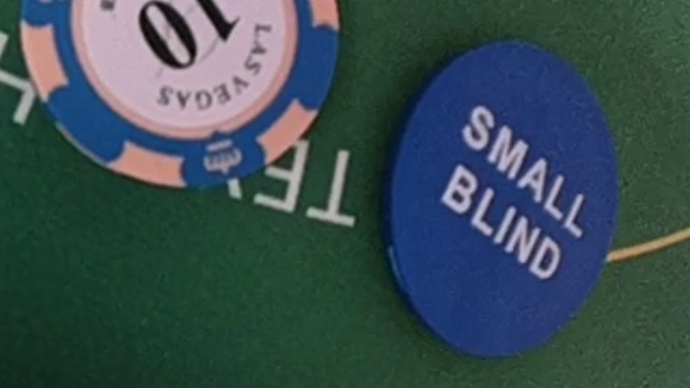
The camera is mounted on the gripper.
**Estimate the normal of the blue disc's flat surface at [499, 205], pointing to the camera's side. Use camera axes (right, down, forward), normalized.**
(0.44, 0.11, -0.89)

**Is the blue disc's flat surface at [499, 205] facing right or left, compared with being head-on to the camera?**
right

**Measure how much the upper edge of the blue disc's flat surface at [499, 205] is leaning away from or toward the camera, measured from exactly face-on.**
toward by 10°

